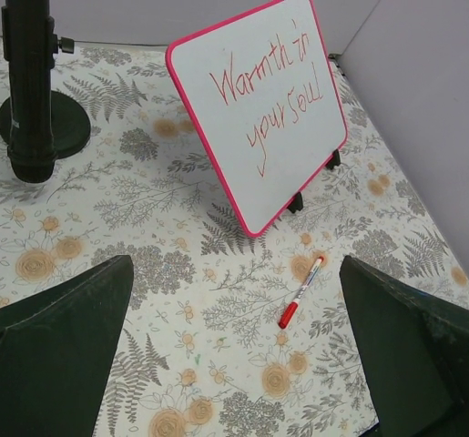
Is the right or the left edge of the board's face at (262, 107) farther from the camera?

the right edge

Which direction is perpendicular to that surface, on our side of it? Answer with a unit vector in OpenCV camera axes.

[0.71, 0.02, -0.71]

